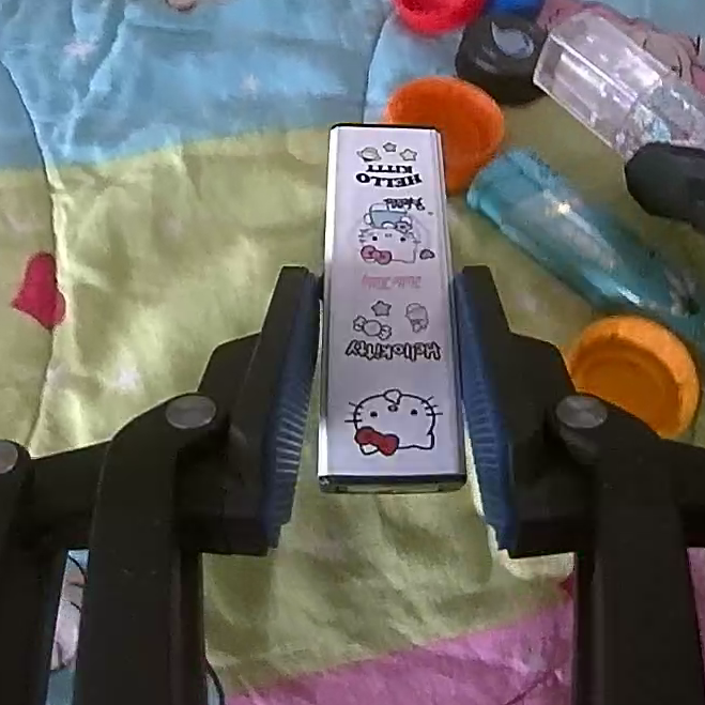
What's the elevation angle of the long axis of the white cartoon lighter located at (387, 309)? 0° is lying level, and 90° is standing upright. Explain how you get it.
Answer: Ends: upper (386, 124); lower (388, 492)
Axis, lower to upper (right, down, forward): [0.03, -0.93, 0.38]
Up: [0.07, -0.39, -0.92]
Result: 1°.
